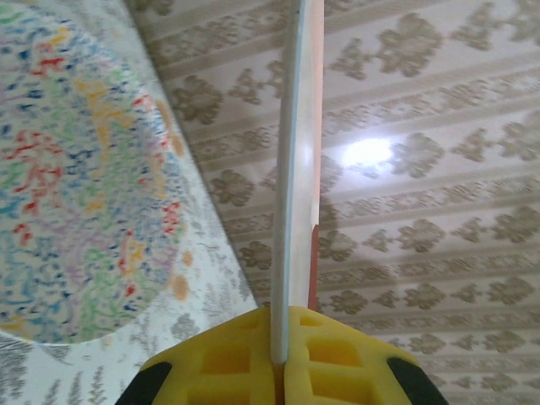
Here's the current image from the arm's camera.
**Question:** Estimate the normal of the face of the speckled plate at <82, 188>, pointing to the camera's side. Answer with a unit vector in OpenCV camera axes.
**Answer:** [0.94, -0.16, -0.30]

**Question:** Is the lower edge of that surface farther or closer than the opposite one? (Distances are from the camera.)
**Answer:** closer

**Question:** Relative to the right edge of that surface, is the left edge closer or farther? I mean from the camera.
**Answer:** closer

